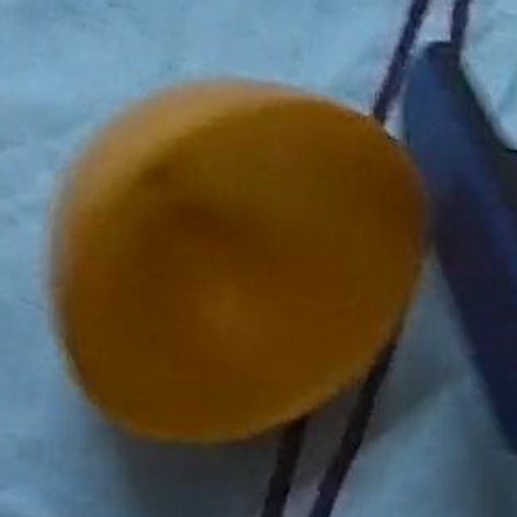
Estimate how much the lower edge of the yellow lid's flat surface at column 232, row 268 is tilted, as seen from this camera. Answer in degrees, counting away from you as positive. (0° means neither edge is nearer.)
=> 27
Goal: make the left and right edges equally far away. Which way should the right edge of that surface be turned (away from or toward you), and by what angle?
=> Turn it toward me by 20°.
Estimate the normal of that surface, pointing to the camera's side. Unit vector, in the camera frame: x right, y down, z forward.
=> x=0.33, y=0.42, z=-0.85
